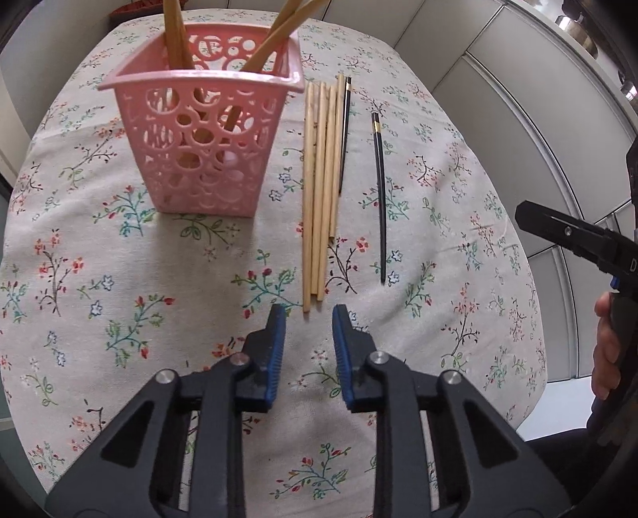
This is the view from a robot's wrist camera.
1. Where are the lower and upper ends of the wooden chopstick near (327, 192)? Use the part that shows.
(320, 301) and (332, 84)
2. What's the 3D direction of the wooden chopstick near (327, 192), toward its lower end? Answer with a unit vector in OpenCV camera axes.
[-0.07, 0.93, -0.36]
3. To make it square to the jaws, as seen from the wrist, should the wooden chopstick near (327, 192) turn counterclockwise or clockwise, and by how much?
turn it 7 degrees counterclockwise
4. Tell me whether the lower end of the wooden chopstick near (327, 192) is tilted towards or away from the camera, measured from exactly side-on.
towards
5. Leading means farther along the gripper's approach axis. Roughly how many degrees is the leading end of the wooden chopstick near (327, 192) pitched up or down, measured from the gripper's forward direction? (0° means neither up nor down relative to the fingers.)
52 degrees up
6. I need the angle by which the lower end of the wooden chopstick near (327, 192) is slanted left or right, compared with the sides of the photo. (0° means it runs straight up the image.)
3 degrees left
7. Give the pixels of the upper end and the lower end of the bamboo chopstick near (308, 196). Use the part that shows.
(310, 82) and (306, 312)
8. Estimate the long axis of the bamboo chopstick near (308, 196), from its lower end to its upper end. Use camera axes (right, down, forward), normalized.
[0.00, -0.94, 0.35]
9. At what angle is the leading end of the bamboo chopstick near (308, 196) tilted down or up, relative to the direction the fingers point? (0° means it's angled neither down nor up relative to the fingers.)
52 degrees up
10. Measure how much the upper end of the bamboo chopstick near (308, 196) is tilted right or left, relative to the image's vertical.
1 degree right
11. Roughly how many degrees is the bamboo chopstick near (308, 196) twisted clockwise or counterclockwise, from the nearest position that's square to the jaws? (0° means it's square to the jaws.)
1 degree clockwise
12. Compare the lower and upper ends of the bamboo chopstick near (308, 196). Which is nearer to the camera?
lower
